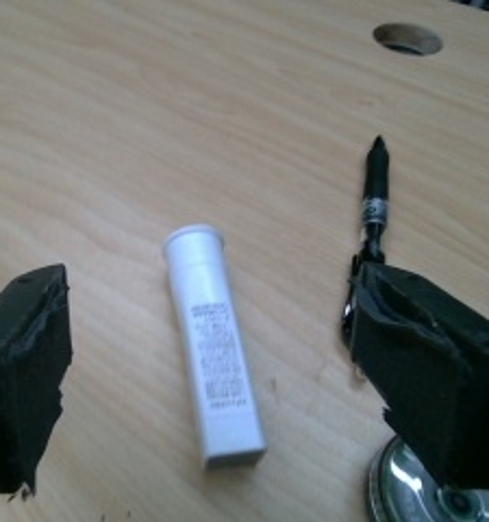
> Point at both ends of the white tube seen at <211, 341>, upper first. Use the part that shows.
<187, 226> and <237, 465>
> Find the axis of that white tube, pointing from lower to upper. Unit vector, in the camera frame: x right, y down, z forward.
(-0.22, -0.80, 0.56)
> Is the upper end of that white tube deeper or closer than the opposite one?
deeper
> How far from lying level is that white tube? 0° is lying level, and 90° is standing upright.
2 deg
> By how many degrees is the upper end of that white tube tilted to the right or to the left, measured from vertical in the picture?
12 deg to the left
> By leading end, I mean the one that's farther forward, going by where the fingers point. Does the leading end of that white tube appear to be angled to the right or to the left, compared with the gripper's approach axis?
to the left
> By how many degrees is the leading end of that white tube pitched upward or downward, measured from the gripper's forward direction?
35 deg upward
